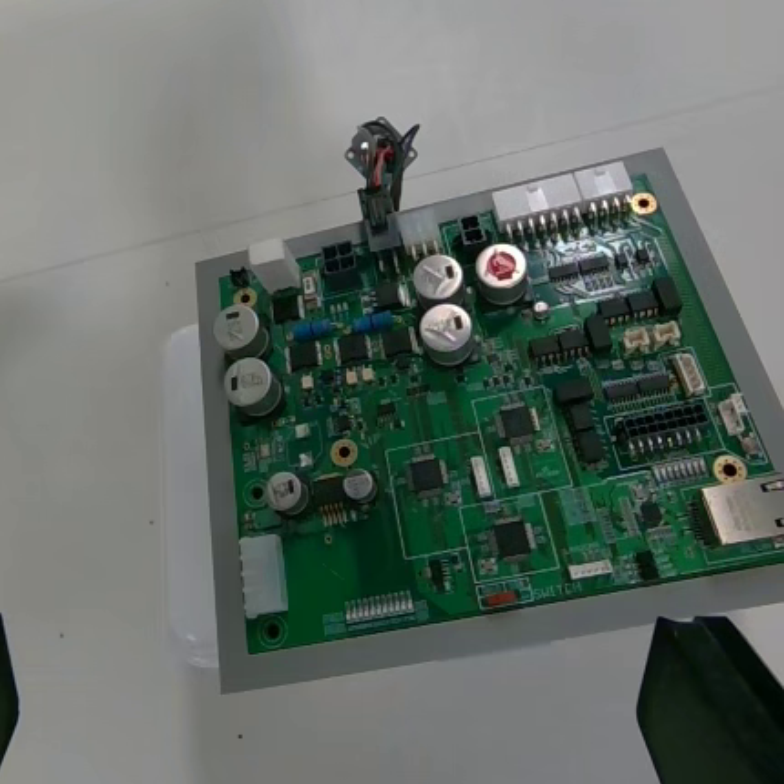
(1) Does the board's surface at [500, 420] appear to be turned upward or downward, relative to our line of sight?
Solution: up
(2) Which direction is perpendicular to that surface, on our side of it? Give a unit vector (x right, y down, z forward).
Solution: [-0.16, -0.29, -0.94]
